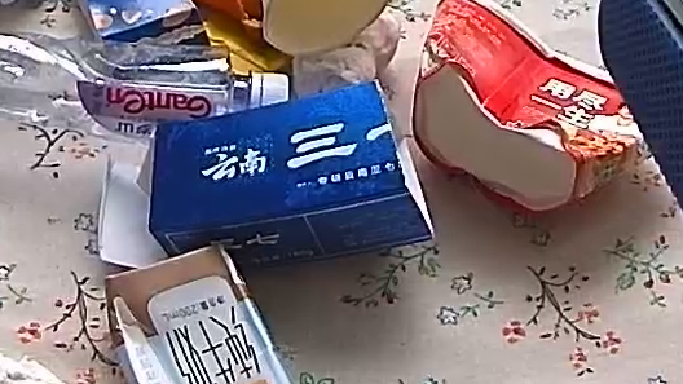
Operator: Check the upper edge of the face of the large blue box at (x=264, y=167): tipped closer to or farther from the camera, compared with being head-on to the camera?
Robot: farther
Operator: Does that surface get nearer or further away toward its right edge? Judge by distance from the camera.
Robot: nearer
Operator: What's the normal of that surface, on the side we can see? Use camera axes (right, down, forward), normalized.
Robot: x=-0.24, y=-0.43, z=-0.87
